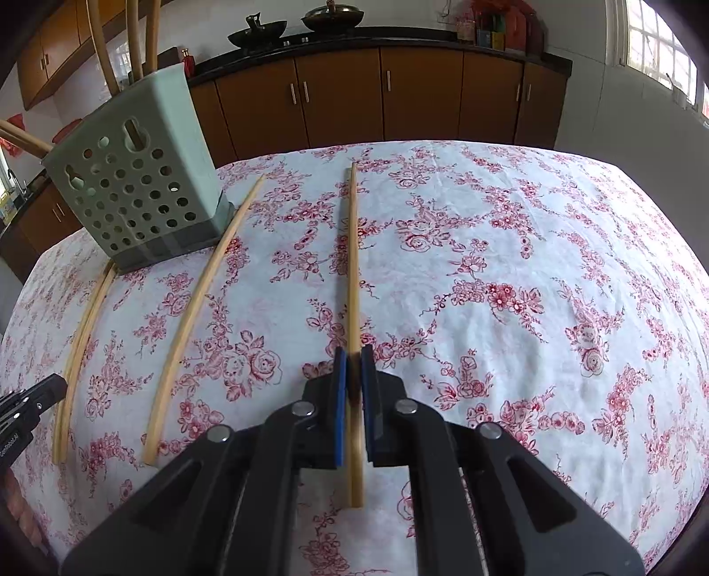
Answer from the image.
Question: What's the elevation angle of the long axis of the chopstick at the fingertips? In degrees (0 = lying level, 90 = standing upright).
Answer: 1 deg

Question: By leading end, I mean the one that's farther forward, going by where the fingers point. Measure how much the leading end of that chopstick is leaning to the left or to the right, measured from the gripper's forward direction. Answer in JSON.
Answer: {"direction": "none", "degrees": 0}

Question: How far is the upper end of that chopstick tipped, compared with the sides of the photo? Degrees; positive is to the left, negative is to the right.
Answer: 0

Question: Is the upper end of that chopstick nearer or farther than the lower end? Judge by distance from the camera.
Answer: Farther

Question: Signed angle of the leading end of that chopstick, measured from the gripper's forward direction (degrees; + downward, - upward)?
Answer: -37

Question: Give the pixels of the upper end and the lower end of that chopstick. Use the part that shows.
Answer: [352, 161] and [355, 507]

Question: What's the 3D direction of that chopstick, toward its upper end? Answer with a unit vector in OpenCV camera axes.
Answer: (-0.01, -0.78, 0.62)

